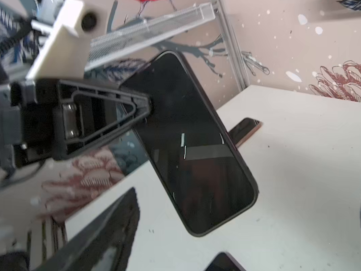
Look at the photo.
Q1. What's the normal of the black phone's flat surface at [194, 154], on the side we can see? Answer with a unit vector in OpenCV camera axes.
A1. [-0.44, 0.23, -0.87]

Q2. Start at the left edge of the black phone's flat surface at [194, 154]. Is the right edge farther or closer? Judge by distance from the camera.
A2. Closer.

